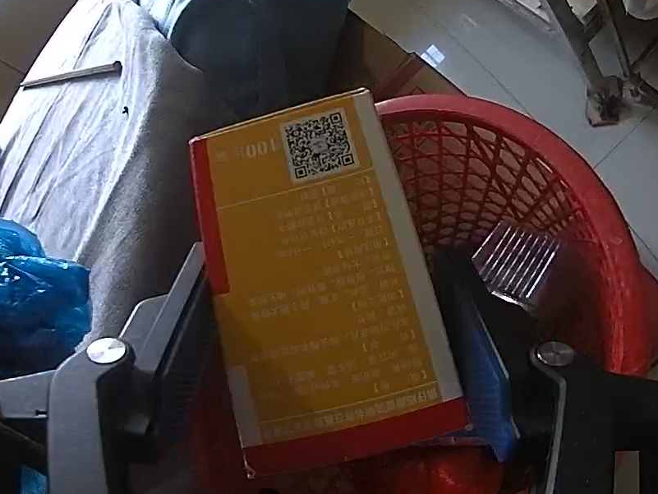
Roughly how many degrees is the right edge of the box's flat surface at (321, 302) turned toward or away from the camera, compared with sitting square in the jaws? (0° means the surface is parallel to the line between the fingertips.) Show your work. Normal (right, down, forward): x=-0.07, y=-0.25, z=-0.96
Line between the fingertips: x=1.00, y=0.00, z=0.02
Result: 5° toward
